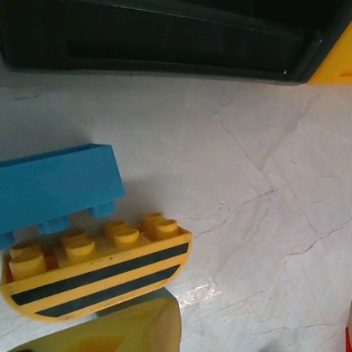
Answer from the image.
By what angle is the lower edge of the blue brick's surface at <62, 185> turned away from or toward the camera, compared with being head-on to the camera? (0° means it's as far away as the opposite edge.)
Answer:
7° away
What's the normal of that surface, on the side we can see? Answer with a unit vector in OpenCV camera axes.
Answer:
x=0.38, y=0.10, z=-0.92
